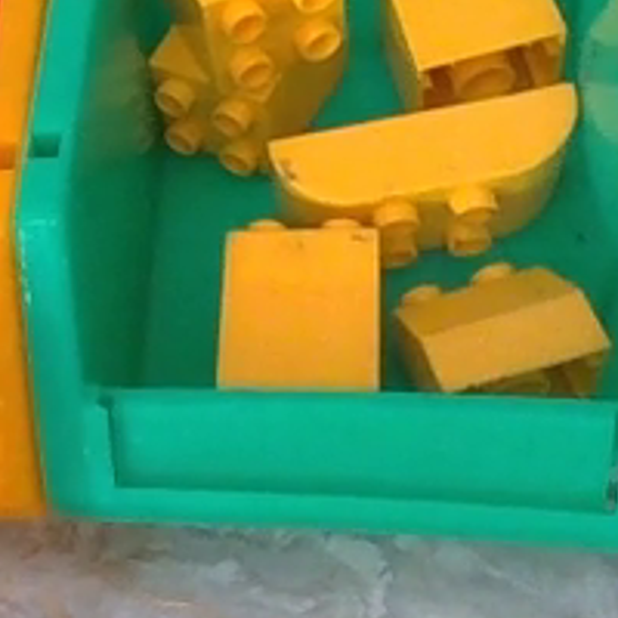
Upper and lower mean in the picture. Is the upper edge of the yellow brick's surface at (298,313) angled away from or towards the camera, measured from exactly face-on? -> away
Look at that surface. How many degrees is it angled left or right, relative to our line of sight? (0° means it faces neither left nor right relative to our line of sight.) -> left by 3 deg
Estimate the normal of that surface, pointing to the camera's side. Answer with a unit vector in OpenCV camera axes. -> (-0.04, -0.48, -0.88)
